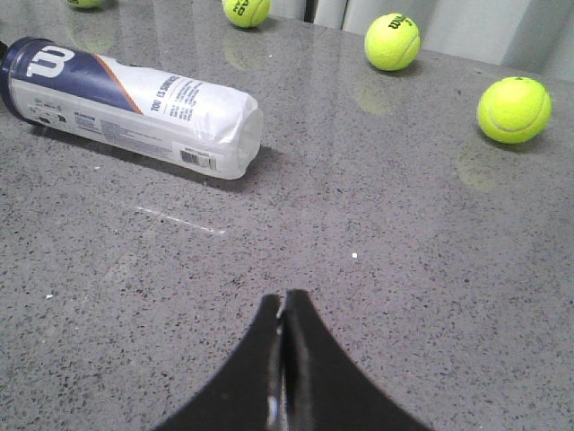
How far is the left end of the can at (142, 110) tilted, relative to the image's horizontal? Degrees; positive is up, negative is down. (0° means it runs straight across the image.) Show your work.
Ends: left (0, 65); right (259, 147)
Result: 18
